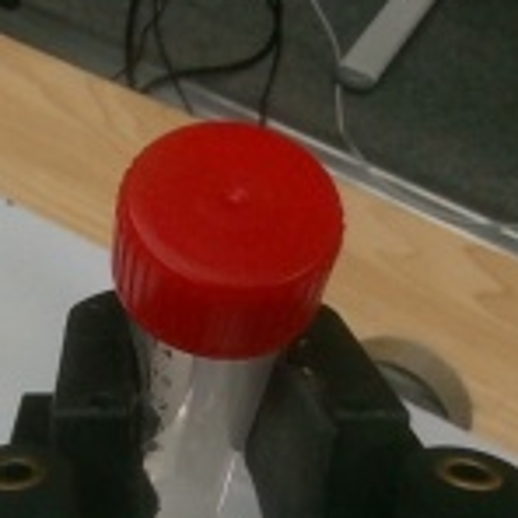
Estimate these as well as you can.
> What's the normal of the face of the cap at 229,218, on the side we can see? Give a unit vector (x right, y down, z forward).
[0.13, -0.56, -0.82]
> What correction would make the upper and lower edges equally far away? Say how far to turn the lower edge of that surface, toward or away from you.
Turn it 37° away from me
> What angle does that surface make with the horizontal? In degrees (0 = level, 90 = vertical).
5°
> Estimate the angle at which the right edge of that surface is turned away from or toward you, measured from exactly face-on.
7° away
